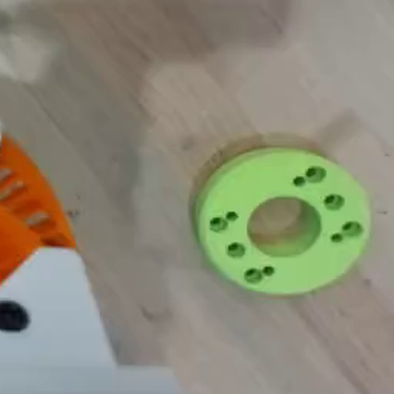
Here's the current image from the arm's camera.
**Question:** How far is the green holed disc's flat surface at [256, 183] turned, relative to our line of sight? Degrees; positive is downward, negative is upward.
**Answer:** 15

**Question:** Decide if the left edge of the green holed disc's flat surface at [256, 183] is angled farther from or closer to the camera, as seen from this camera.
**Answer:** Closer.

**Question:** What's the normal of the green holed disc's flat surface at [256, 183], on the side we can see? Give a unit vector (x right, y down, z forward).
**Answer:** (0.20, 0.26, -0.94)

